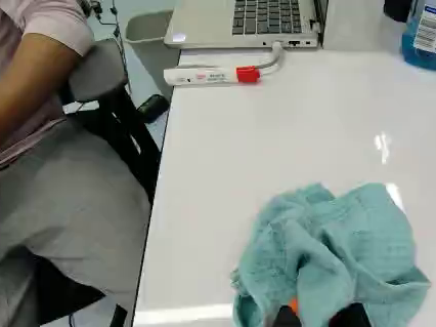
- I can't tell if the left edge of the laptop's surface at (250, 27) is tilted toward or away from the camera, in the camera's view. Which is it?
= away
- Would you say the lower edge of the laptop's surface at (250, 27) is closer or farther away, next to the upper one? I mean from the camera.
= closer
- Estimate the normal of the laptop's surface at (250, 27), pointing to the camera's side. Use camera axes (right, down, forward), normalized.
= (-0.27, -0.65, -0.71)
